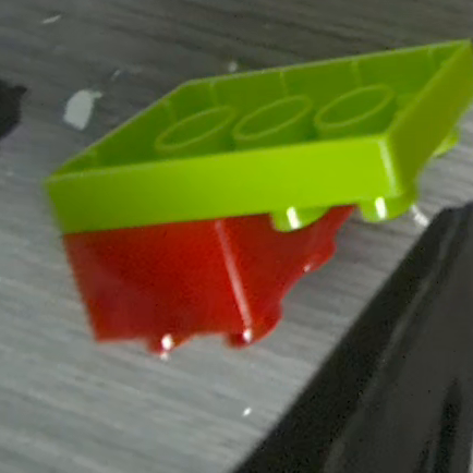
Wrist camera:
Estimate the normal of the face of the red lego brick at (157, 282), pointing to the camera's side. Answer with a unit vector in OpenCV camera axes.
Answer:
(-0.55, 0.54, -0.63)
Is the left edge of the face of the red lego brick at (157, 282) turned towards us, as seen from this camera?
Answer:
No
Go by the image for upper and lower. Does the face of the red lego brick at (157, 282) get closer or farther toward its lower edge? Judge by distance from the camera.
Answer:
Farther
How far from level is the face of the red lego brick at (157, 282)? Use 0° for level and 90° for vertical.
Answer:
3 deg
